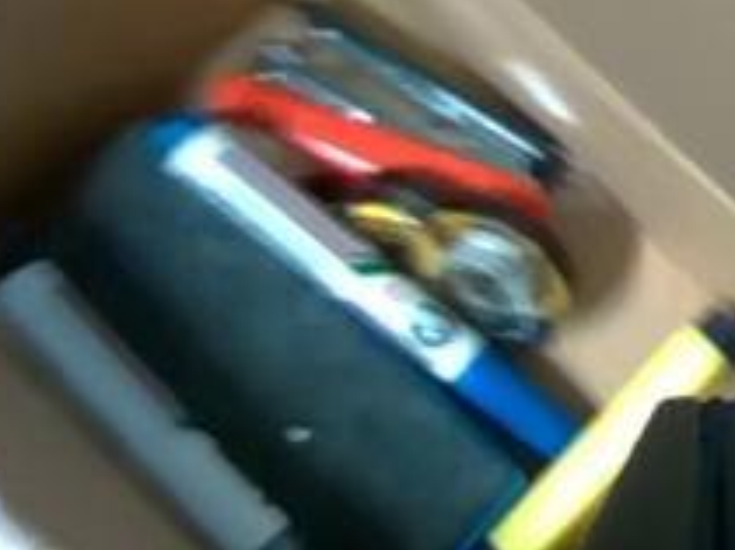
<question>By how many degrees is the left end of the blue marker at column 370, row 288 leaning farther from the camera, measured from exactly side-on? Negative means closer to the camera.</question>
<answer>3</answer>
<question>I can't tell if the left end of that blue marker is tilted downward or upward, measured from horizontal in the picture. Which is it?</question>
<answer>Up</answer>
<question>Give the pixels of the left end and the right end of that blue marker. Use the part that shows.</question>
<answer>column 164, row 122 and column 567, row 446</answer>
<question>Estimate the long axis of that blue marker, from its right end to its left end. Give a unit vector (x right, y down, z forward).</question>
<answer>[-0.77, -0.64, 0.06]</answer>
